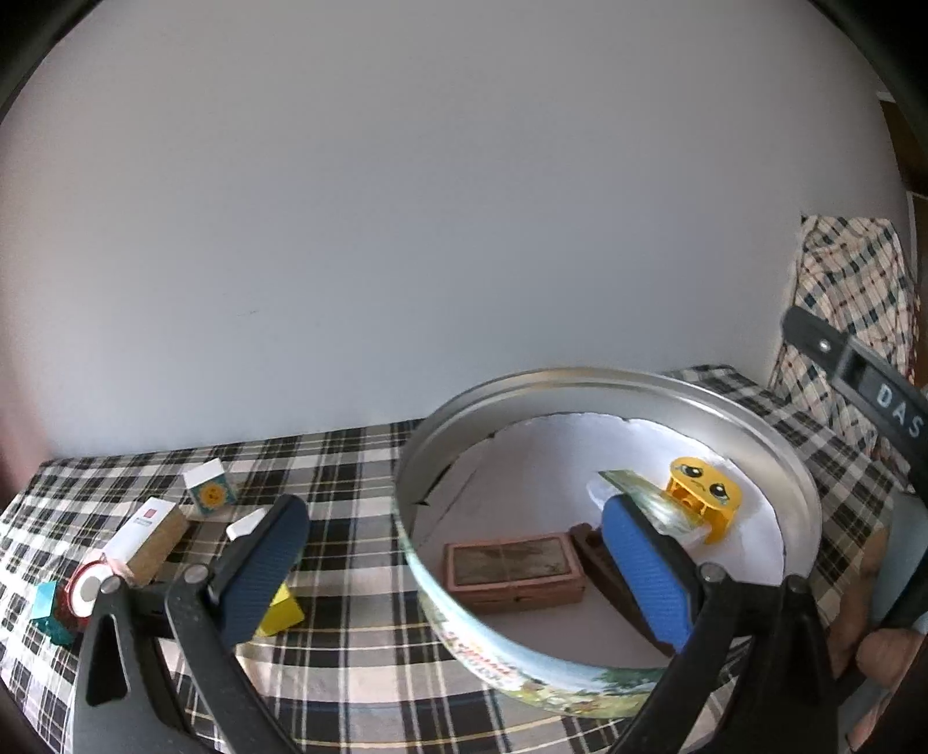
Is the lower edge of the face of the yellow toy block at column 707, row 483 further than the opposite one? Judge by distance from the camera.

nope

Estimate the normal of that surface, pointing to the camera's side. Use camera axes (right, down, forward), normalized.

x=-0.06, y=-0.92, z=-0.39

